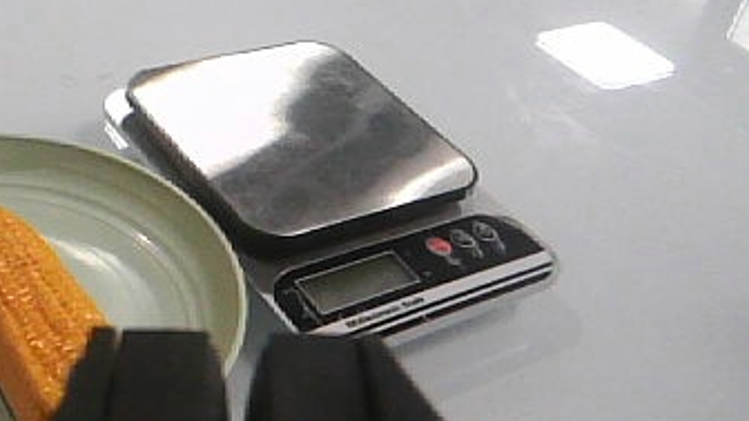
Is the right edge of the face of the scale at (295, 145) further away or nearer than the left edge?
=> further away
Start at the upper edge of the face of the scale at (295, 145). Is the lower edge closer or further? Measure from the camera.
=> closer
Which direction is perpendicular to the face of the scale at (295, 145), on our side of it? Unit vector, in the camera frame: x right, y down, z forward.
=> x=0.23, y=-0.77, z=-0.59
